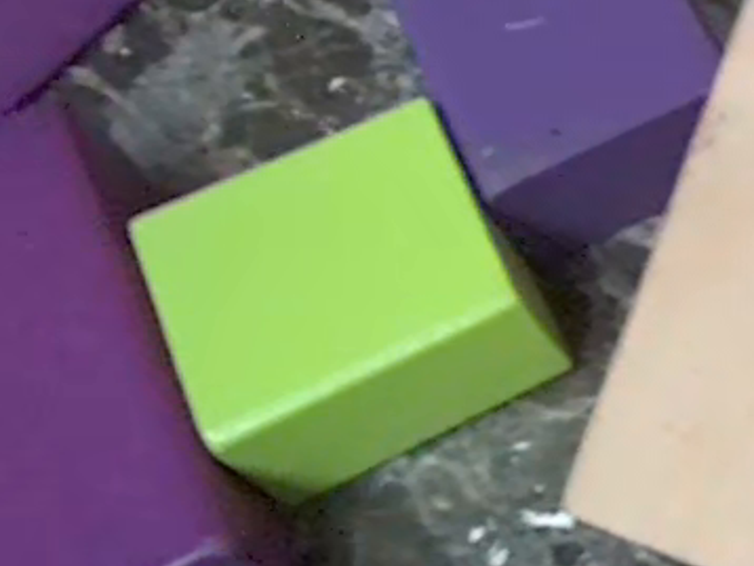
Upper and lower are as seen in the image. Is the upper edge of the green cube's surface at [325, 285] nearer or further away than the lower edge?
Further away
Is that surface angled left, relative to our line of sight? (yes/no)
Yes
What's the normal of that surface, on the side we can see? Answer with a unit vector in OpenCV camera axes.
(-0.45, -0.47, -0.76)
